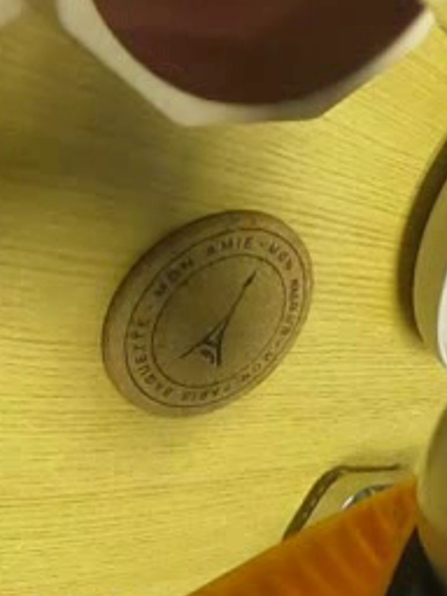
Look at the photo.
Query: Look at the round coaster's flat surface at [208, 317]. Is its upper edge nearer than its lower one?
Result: Yes.
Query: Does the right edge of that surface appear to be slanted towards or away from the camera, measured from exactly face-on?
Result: Away.
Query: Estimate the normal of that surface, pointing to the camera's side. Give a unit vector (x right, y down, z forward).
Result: (0.50, 0.49, -0.72)
